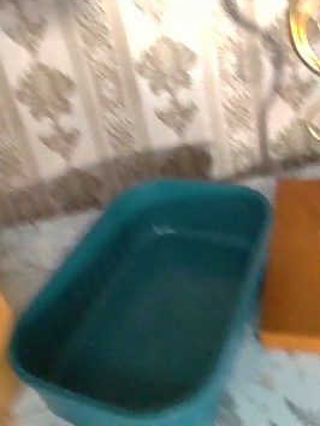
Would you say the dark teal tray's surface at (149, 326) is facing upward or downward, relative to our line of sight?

Up

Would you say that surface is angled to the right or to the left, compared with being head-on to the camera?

Left

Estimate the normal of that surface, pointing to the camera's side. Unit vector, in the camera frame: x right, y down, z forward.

x=-0.17, y=-0.79, z=-0.59

